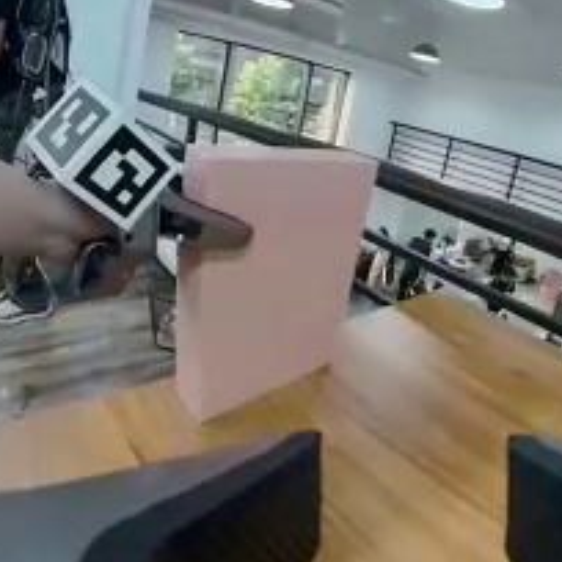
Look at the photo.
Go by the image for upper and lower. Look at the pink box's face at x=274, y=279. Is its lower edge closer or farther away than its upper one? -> Farther away.
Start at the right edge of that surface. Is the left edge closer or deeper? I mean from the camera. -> Closer.
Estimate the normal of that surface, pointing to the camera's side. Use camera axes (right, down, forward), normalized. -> x=0.59, y=0.41, z=-0.69
